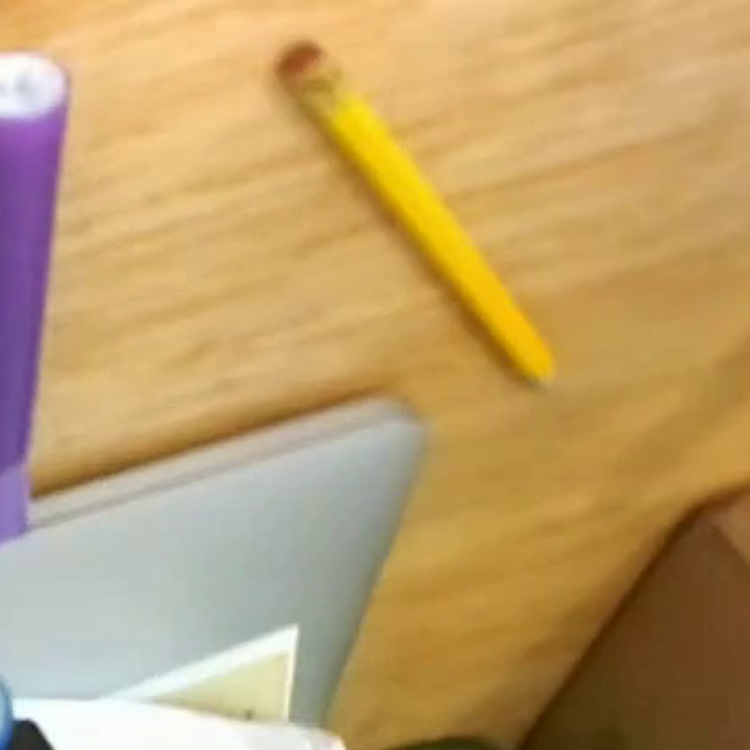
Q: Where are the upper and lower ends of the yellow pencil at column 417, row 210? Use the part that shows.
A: column 287, row 45 and column 549, row 378
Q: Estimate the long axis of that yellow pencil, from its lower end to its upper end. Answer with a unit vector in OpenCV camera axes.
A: [-0.37, -0.42, -0.83]
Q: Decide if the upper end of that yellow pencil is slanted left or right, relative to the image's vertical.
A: Left
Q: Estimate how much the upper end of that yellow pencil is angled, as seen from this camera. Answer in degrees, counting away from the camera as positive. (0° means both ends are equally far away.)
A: -53
